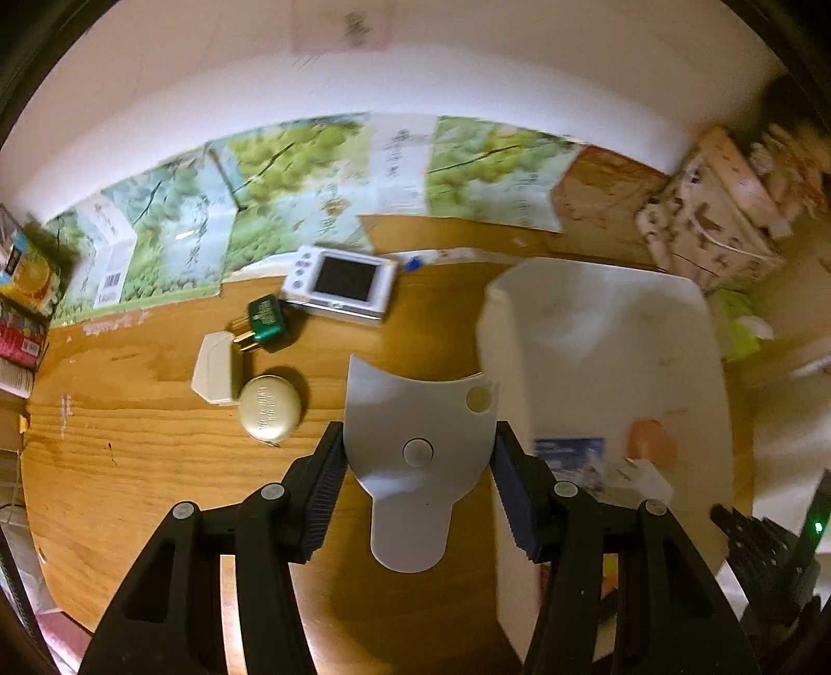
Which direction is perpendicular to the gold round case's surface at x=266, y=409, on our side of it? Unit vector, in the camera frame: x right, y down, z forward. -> x=-0.08, y=-0.27, z=-0.96
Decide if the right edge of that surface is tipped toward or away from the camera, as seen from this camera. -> Toward
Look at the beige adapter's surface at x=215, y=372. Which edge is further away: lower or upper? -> The upper edge
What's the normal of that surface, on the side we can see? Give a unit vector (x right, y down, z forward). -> x=-0.03, y=-0.27, z=-0.96
